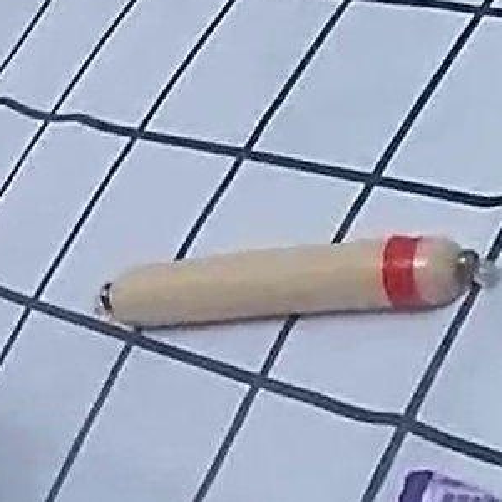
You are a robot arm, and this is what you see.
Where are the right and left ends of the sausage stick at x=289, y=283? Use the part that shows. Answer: x=481, y=268 and x=99, y=301
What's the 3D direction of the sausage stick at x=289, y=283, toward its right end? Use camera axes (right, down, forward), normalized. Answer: x=0.82, y=-0.07, z=-0.57
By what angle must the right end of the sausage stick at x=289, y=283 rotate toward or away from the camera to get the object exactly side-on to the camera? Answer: Turn it 34 degrees away from the camera
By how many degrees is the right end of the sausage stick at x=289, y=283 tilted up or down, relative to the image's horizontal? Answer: 5 degrees up
